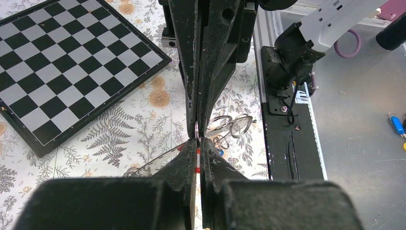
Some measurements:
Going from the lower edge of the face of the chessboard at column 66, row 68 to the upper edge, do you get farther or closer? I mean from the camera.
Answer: farther
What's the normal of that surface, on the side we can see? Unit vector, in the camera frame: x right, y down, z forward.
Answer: (0.16, -0.40, -0.90)
